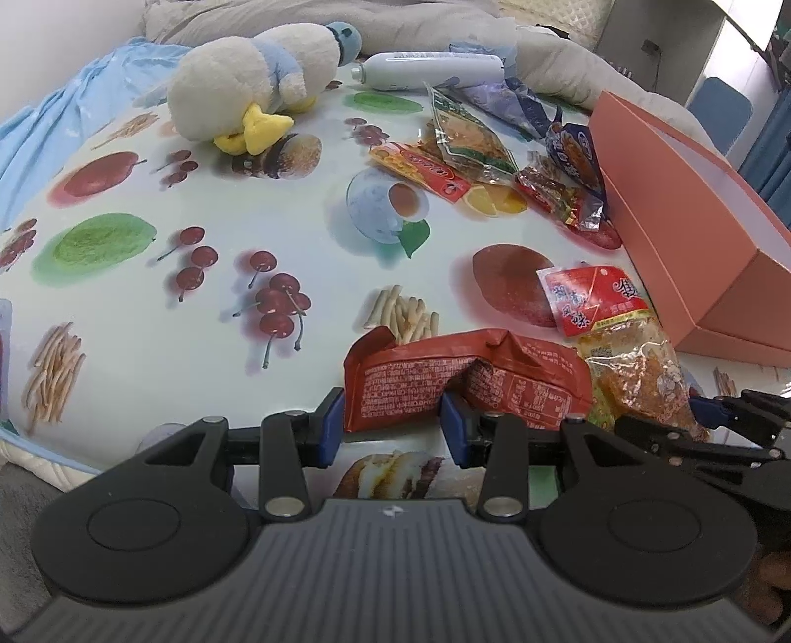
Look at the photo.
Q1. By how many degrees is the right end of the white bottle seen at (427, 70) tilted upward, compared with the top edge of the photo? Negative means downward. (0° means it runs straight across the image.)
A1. 1

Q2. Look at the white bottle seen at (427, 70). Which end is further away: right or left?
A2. the right end

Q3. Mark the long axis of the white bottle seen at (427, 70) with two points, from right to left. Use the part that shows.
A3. (504, 72) and (350, 74)

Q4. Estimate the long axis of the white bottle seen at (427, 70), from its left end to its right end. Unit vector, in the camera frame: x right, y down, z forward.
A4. x=0.97, y=-0.20, z=0.16

